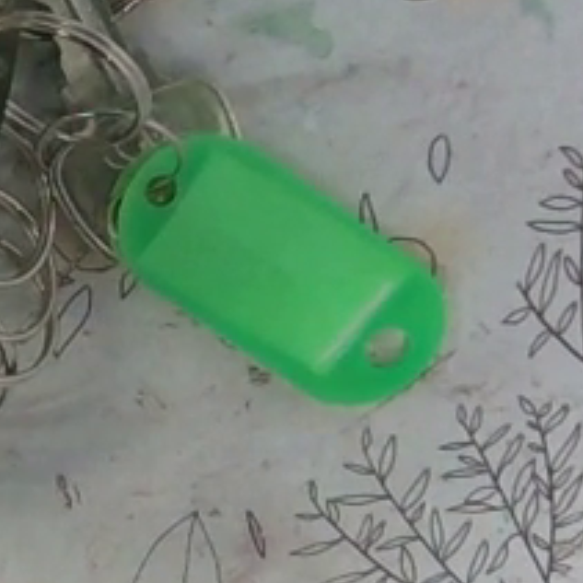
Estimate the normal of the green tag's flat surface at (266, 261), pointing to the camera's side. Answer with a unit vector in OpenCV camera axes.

[0.34, 0.21, -0.92]

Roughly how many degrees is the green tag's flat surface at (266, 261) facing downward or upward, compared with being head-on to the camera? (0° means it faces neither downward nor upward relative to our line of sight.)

down by 11°

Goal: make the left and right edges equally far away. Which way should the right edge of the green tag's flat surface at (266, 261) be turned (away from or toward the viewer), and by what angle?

turn it toward the viewer by 19°

